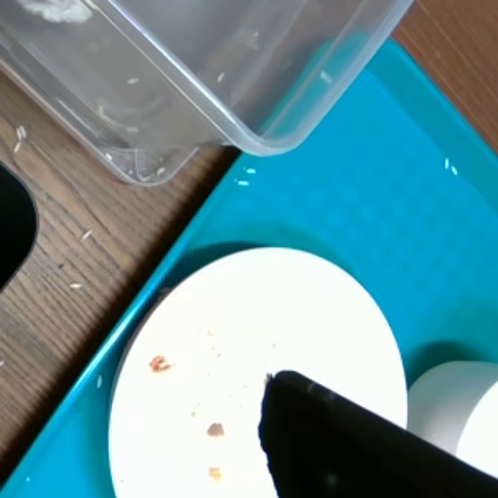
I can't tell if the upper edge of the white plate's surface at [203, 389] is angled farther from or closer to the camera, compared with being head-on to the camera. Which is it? closer
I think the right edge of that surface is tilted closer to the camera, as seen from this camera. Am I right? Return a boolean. false
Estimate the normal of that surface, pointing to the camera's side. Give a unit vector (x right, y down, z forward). (0.62, 0.08, -0.78)
